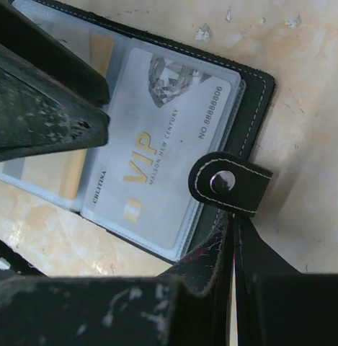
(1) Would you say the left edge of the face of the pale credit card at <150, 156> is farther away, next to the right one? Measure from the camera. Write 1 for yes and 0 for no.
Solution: 1
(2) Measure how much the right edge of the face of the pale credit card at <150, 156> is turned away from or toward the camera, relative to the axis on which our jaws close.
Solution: 16 degrees toward.
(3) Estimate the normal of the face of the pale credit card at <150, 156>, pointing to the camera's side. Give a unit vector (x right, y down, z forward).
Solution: [-0.48, 0.09, -0.87]
